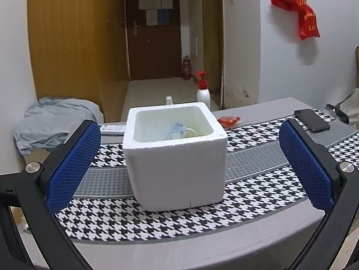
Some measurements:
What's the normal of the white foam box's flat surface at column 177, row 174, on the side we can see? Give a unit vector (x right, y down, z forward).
[0.15, 0.48, -0.87]
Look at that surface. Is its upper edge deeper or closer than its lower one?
Closer
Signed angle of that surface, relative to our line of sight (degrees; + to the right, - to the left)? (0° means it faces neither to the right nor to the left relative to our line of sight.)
11
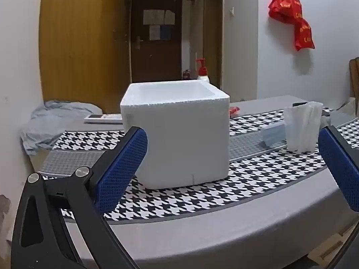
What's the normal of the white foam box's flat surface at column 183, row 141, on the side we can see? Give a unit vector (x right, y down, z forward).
[0.15, 0.41, -0.90]
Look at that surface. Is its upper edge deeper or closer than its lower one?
Closer
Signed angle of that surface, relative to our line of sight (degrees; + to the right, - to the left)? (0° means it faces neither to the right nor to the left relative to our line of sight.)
11
